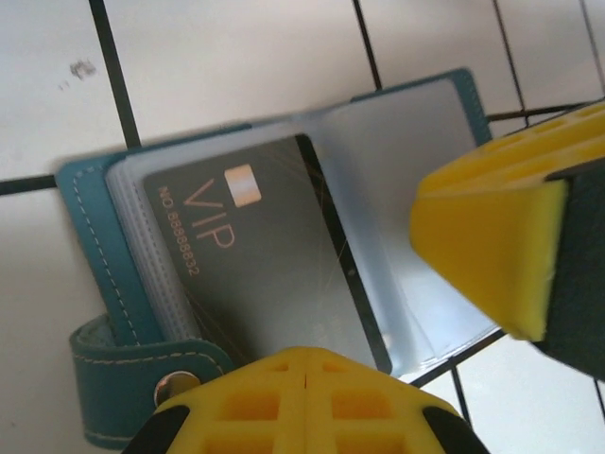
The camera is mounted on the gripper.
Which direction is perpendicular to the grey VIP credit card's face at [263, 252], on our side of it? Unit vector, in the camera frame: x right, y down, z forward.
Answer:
x=0.45, y=-0.11, z=-0.89
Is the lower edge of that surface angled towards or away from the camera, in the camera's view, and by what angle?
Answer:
towards by 3 degrees
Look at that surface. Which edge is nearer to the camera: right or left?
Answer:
left
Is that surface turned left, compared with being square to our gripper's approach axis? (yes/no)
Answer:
no
